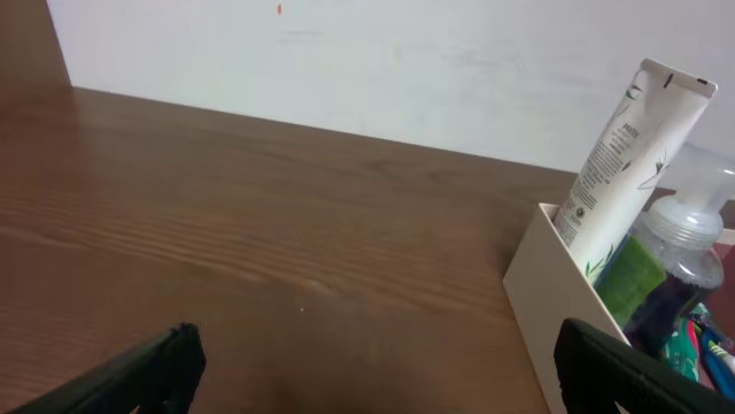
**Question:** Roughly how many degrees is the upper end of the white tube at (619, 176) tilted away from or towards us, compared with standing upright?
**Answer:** Away by 9°

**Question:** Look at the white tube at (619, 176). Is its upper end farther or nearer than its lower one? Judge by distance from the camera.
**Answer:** Nearer

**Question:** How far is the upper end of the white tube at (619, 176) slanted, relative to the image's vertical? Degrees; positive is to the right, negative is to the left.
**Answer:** 30

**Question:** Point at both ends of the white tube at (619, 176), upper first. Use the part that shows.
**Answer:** (682, 66) and (566, 269)

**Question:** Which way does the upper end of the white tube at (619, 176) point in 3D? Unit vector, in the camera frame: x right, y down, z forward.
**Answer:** x=0.22, y=-0.87, z=-0.44

